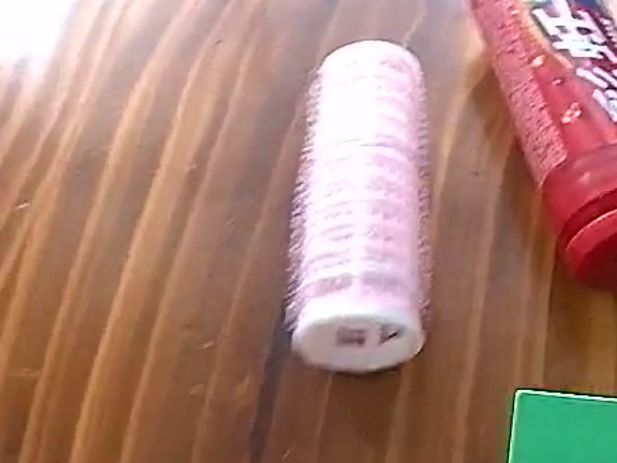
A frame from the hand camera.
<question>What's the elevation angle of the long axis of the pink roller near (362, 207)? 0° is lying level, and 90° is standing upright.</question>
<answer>2°</answer>
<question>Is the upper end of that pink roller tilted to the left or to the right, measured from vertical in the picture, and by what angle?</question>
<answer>right by 2°</answer>
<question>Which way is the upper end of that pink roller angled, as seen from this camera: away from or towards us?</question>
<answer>away</answer>
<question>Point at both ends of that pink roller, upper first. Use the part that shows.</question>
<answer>(373, 40) and (359, 375)</answer>
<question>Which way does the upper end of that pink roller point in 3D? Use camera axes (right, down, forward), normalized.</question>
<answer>x=0.06, y=-0.85, z=0.52</answer>
